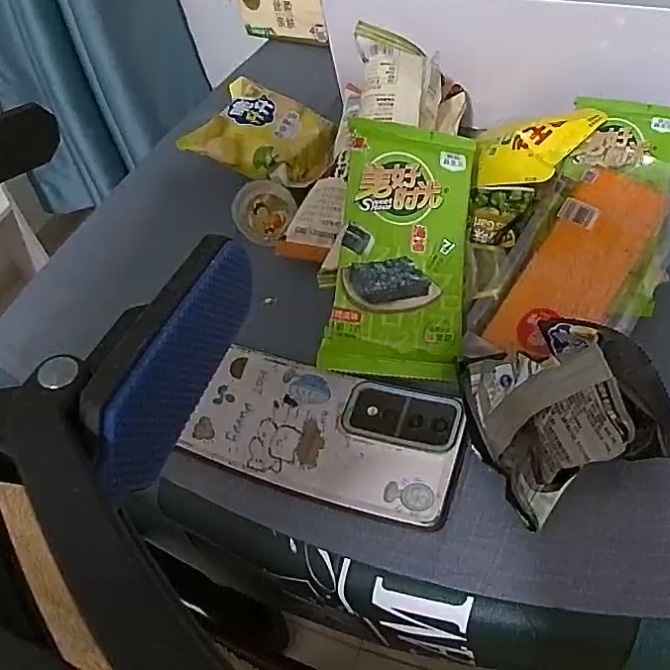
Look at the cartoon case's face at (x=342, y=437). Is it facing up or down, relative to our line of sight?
up
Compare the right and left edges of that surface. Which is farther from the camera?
the left edge
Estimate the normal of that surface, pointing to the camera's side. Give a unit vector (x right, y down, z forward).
x=-0.23, y=-0.54, z=-0.81
